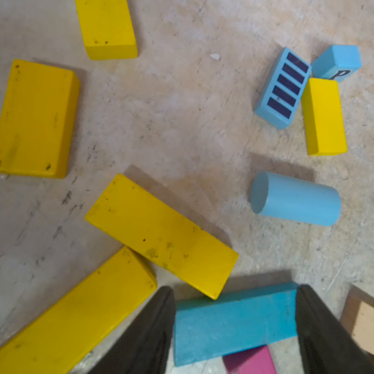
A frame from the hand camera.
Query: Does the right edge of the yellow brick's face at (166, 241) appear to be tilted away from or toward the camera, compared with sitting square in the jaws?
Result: Away.
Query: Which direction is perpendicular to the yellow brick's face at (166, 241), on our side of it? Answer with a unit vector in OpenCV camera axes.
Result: [0.13, -0.05, -0.99]
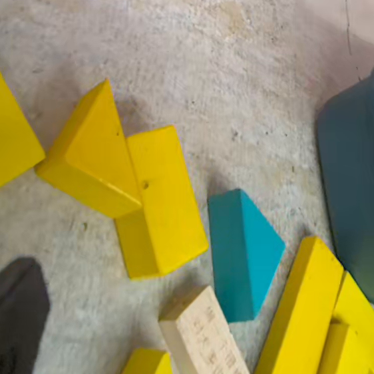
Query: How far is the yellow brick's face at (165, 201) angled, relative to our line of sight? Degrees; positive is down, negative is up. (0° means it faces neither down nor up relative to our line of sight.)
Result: -10
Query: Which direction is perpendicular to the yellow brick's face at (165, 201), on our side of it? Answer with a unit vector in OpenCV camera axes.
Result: [0.57, -0.17, -0.80]
